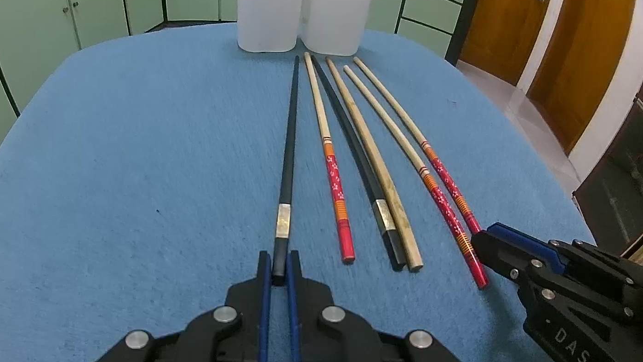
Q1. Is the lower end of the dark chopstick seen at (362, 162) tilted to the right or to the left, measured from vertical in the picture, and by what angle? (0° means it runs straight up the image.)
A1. right by 23 deg

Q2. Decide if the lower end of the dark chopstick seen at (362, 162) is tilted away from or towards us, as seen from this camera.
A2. towards

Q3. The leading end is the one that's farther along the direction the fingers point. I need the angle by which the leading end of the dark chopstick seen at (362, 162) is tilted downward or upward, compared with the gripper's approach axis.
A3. up by 34 deg

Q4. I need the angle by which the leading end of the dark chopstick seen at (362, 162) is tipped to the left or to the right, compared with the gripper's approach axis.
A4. left by 6 deg

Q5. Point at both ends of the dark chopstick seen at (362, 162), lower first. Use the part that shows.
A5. (401, 269) and (313, 59)

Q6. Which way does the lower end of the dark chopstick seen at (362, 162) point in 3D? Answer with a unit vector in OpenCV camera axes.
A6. [0.20, 0.74, -0.65]

